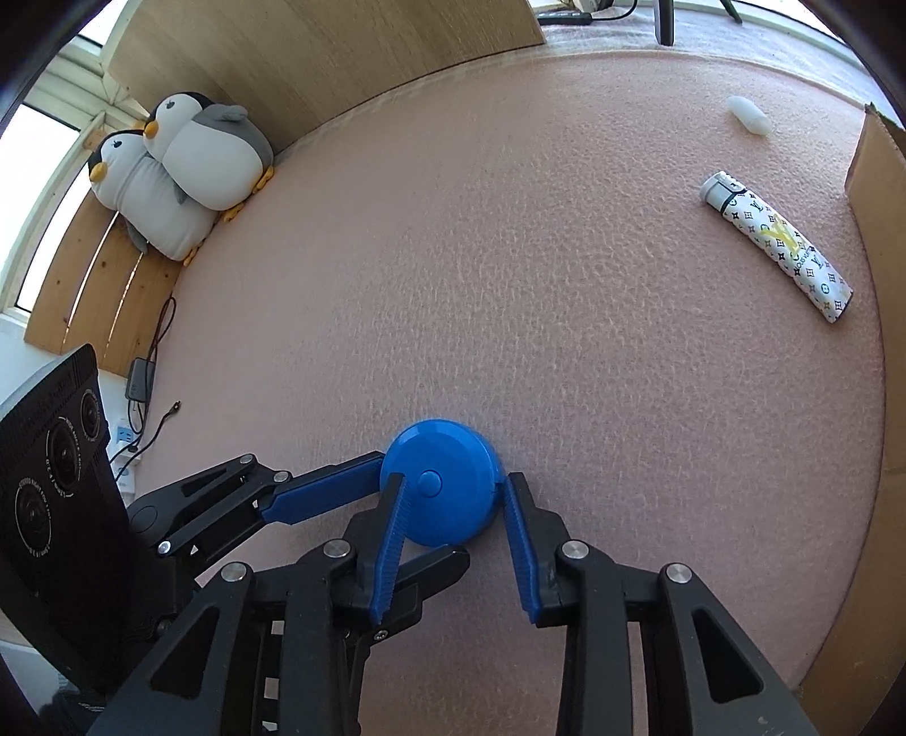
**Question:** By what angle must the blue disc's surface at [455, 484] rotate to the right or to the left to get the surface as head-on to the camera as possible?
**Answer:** Turn it right by 21°

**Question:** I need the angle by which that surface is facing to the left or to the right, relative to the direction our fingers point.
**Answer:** Left by 23°

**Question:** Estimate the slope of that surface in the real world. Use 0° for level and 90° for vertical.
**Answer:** 8°

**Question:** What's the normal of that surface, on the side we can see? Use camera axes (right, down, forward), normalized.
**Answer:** x=-0.36, y=-0.20, z=-0.91

